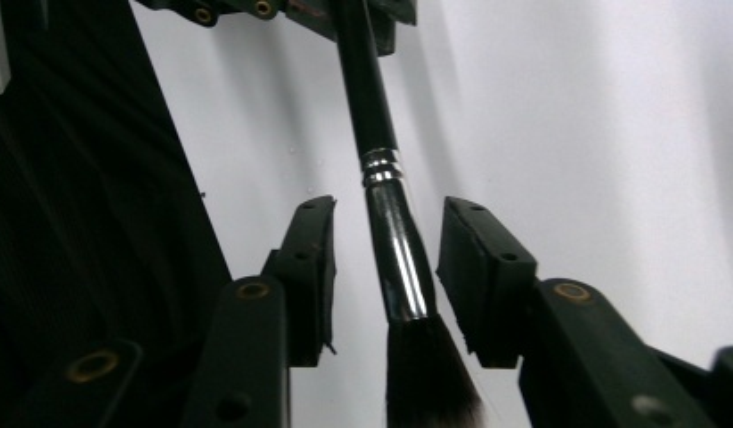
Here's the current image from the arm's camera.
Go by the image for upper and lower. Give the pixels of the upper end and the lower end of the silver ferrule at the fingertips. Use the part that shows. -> x=376, y=150 and x=417, y=318
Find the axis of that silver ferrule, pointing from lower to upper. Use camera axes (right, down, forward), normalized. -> [-0.22, -0.95, 0.23]
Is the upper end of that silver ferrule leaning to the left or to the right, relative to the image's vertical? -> To the left
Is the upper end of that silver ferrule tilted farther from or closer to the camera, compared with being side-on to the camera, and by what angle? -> 10° farther from the camera
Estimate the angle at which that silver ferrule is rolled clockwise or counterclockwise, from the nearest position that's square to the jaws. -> 15° counterclockwise
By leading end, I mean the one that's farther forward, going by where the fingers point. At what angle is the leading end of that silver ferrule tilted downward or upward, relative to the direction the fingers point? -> 58° upward
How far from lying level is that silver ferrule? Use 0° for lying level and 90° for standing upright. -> 23°
